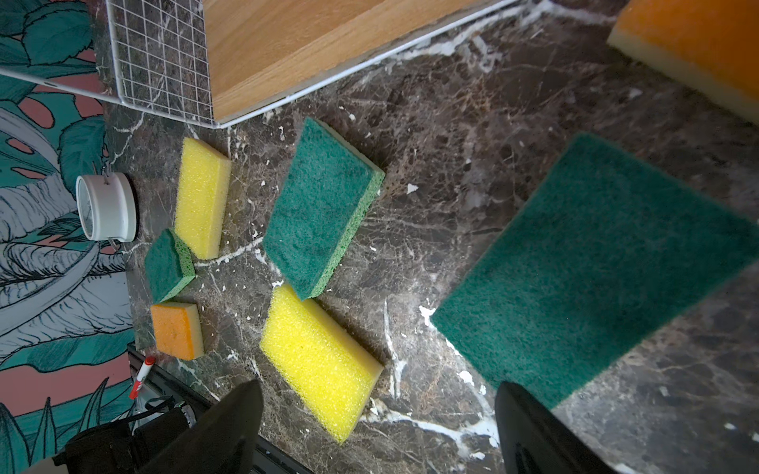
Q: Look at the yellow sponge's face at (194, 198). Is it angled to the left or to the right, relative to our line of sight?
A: to the left
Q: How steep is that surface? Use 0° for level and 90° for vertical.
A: 3°
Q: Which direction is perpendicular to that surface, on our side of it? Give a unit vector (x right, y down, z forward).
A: [-0.48, 0.09, -0.87]
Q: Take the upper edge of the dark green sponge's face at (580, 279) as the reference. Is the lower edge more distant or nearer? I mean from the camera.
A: more distant
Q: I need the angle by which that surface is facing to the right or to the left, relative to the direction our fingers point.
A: 35° to the left
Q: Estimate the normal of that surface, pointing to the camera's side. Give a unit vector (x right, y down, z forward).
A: [-0.53, 0.09, -0.84]
